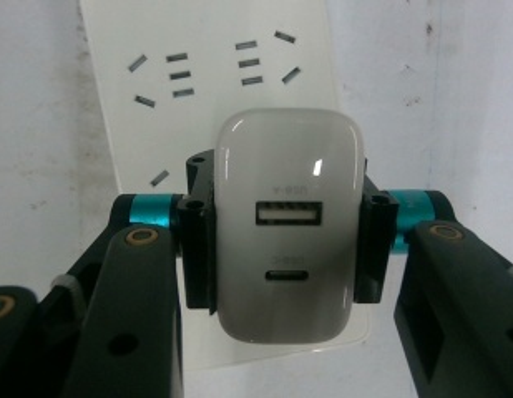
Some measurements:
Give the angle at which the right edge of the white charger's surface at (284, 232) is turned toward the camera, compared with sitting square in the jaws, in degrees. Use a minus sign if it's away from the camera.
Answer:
3
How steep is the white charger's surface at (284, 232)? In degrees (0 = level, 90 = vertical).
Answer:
5 degrees.
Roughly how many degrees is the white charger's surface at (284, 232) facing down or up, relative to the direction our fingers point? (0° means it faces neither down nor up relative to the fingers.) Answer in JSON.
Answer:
{"direction": "up", "degrees": 9}
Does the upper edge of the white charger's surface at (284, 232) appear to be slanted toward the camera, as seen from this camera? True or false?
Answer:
True.
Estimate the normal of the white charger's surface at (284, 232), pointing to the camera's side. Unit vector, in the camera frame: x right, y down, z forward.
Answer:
(-0.01, 0.16, -0.99)
